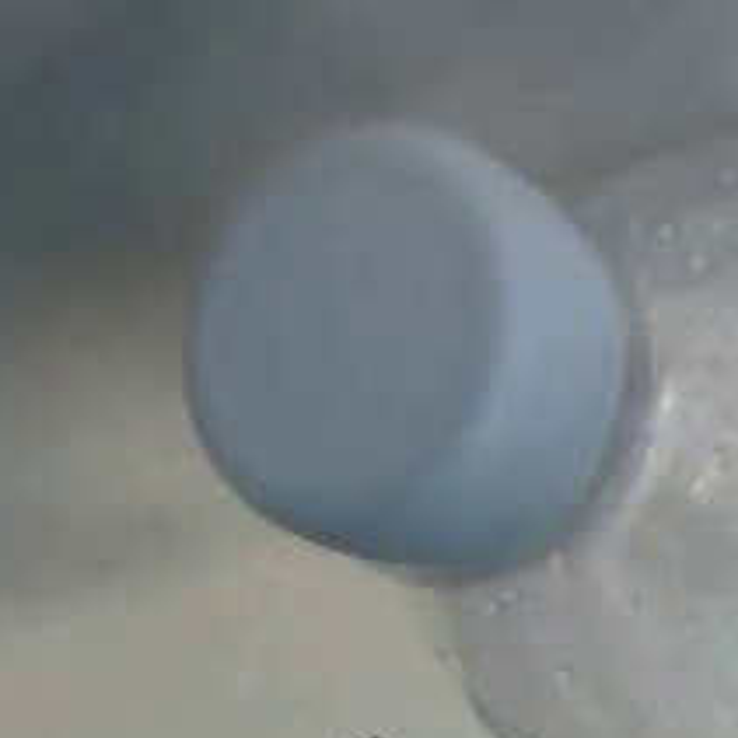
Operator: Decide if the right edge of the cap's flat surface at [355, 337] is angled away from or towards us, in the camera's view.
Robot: Towards us.
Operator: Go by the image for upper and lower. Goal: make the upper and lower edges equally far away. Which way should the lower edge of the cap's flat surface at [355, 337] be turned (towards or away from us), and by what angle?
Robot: 0°.
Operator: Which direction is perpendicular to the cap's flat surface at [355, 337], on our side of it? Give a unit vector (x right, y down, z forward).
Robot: (-0.42, 0.01, -0.91)
